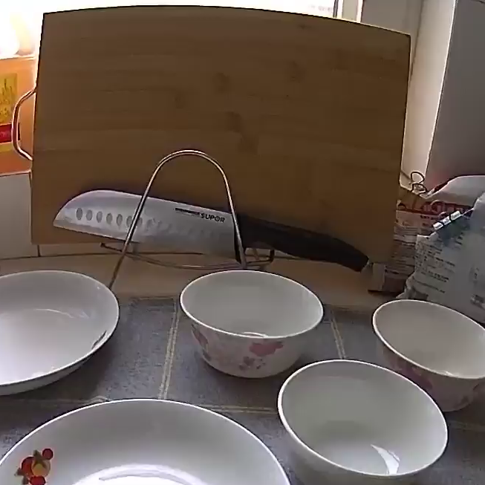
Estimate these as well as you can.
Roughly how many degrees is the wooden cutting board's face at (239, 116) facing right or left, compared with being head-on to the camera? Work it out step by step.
Normal (right, down, forward): x=0.04, y=0.07, z=-1.00
Result: Right by 2°.
